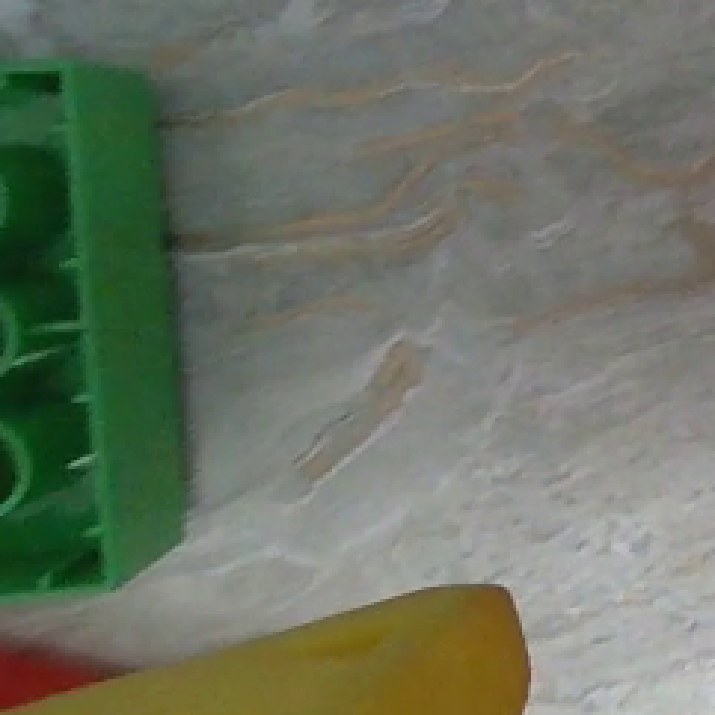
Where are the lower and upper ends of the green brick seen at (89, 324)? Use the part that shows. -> (97, 591) and (81, 63)
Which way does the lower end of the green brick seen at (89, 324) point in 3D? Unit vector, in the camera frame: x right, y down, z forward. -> x=0.05, y=0.99, z=0.13
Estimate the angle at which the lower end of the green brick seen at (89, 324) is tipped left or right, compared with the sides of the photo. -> 2° right
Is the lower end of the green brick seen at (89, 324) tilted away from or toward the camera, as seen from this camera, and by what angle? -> 5° away from the camera
